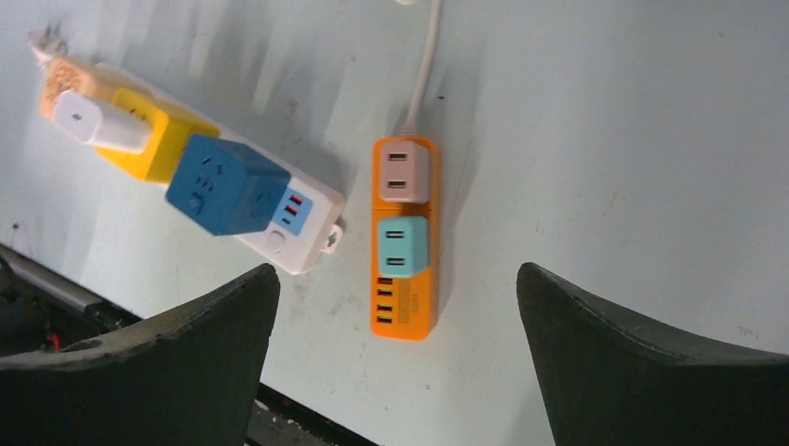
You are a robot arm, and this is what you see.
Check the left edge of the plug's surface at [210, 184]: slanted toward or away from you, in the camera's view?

Away

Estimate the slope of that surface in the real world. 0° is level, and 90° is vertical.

2°

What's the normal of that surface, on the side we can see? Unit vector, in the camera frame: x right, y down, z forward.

x=-0.27, y=0.03, z=-0.96

